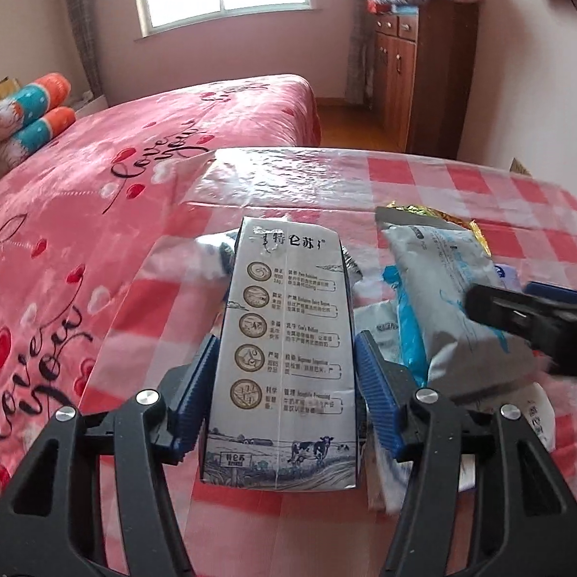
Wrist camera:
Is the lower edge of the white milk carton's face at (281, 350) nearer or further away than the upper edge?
Nearer

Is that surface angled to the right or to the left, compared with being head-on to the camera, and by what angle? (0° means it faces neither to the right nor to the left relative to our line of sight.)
4° to the right

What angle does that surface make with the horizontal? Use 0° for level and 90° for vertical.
8°

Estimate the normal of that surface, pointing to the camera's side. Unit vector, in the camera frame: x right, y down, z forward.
x=0.07, y=-0.62, z=-0.78

